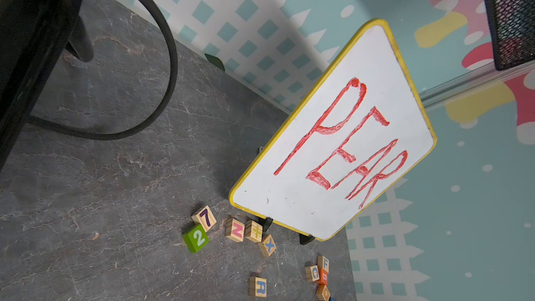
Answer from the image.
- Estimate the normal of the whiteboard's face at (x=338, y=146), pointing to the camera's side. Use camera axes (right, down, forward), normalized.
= (0.50, 0.52, -0.70)
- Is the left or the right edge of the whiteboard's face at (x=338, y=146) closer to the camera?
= The left edge.
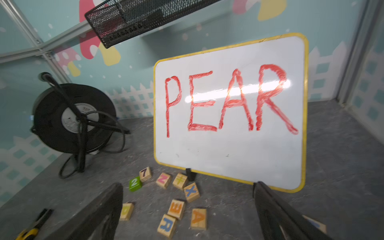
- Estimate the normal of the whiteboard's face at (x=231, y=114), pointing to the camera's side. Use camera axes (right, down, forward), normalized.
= (-0.43, 0.05, -0.90)
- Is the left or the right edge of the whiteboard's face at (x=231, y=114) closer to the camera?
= The right edge.
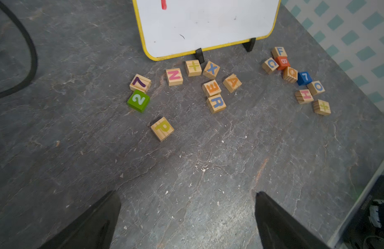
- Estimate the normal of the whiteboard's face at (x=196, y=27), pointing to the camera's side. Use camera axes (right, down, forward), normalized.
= (0.48, 0.53, -0.70)
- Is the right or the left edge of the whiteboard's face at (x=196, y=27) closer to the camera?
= The left edge.
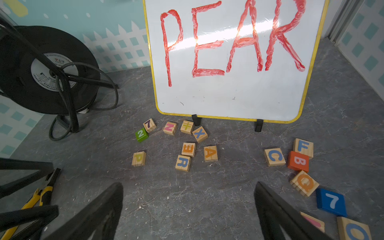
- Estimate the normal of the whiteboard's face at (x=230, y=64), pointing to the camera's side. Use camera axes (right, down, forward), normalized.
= (-0.28, 0.36, -0.89)
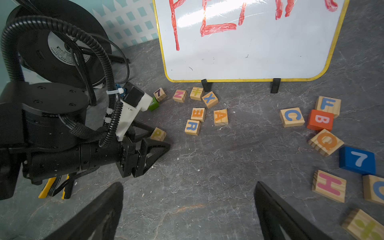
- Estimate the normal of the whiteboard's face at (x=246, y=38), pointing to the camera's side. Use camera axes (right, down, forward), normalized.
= (-0.37, 0.46, -0.81)
